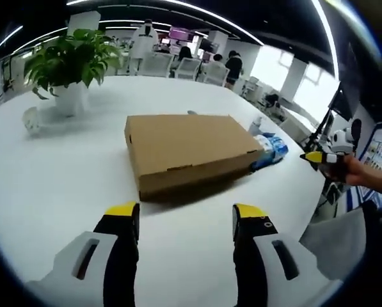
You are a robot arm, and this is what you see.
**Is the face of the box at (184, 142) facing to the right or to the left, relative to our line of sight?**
right

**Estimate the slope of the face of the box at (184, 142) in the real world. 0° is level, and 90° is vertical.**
3°

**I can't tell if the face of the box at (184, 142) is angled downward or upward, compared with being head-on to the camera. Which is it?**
up

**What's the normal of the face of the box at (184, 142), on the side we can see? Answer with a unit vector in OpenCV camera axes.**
[0.25, -0.67, -0.70]

